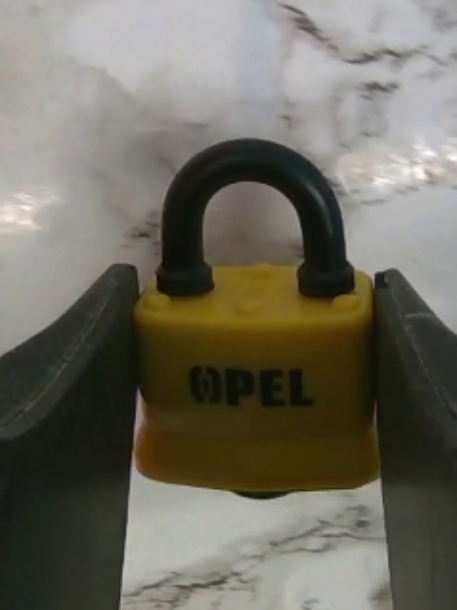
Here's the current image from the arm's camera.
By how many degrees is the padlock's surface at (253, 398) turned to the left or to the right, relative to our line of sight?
left by 8 degrees

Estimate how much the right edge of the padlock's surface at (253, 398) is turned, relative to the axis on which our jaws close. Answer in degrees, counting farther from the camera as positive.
-4

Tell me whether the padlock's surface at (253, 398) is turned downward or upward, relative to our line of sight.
down

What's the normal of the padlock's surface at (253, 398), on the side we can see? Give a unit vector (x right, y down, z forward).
(-0.15, 0.43, -0.89)

